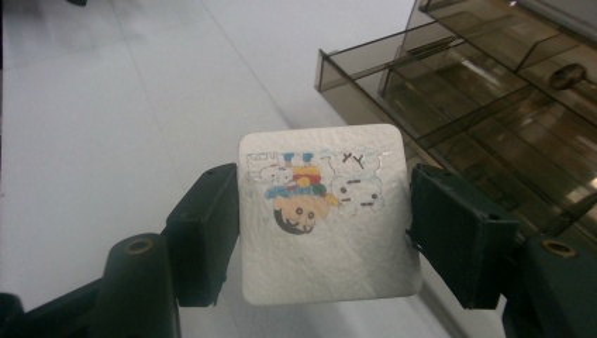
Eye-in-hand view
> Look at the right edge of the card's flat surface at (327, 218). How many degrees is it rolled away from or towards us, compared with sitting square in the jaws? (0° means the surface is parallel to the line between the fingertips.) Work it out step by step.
Normal (right, down, forward): (0.01, -0.15, -0.99)
Line between the fingertips: (1.00, 0.01, 0.01)
Result: 0 degrees
